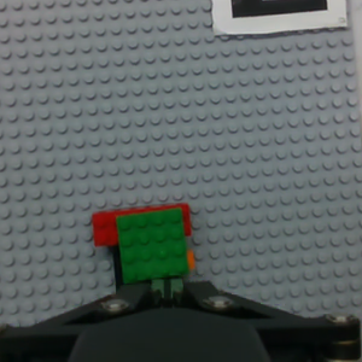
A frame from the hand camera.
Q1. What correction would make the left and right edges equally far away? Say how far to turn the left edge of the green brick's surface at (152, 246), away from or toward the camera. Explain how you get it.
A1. Normal (right, down, forward): (0.06, -0.02, -1.00)
Result: Turn it away from the camera by 1 degree

